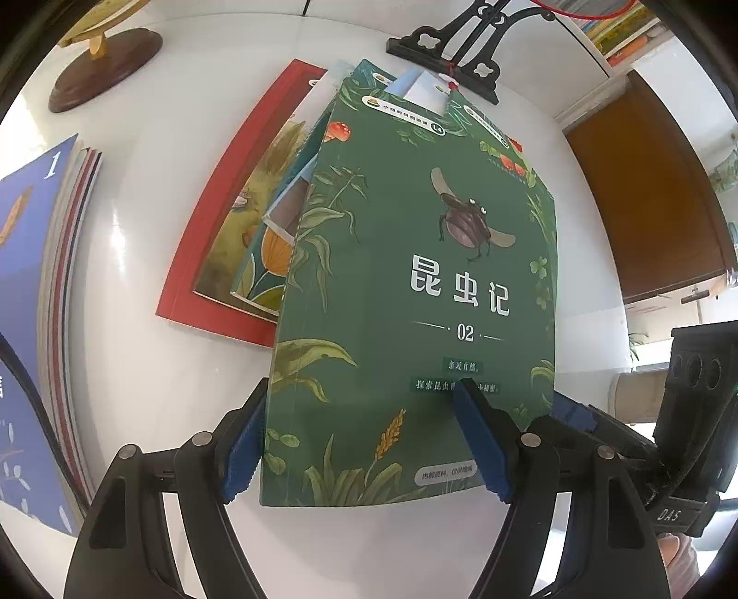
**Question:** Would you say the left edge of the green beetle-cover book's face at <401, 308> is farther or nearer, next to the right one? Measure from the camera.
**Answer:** Nearer

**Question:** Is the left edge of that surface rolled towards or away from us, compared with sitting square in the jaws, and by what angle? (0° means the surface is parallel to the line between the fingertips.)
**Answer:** Towards us by 21°

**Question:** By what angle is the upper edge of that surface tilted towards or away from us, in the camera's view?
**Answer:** Away from us by 12°

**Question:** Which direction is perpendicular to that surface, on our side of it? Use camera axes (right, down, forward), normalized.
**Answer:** (0.39, -0.20, -0.90)

